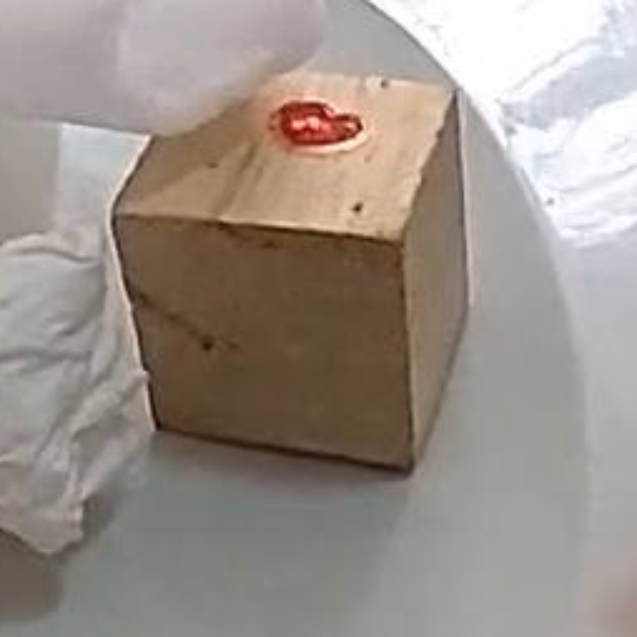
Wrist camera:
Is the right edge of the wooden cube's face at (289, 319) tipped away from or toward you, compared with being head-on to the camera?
Toward me.
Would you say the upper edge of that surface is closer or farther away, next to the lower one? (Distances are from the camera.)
Closer.
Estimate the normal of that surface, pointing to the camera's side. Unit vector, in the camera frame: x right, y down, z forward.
(-0.21, 0.57, -0.80)
